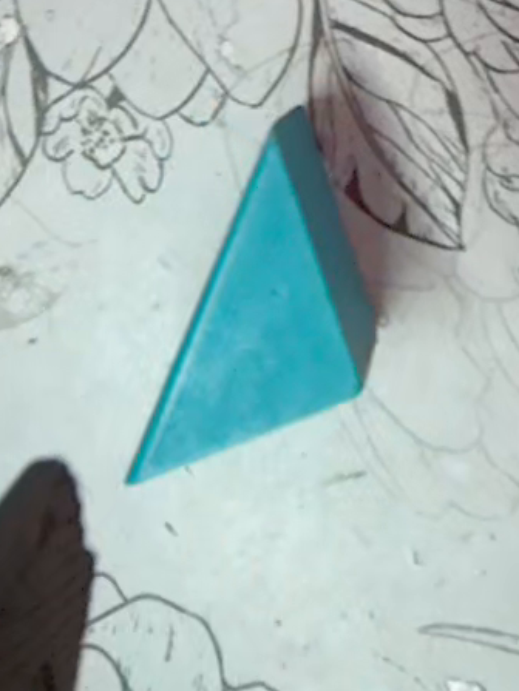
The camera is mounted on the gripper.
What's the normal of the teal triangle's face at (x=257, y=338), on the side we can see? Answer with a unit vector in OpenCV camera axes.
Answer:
x=-0.22, y=0.29, z=-0.93
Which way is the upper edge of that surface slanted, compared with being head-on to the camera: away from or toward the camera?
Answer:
toward
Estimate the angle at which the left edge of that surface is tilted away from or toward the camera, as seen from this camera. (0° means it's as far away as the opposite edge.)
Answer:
away by 13°
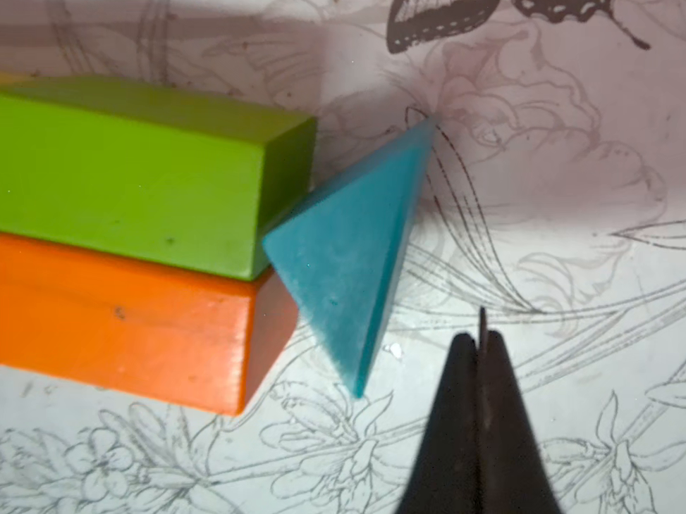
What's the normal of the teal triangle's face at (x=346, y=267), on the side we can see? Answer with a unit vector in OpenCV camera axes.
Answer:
x=-0.29, y=0.36, z=-0.89
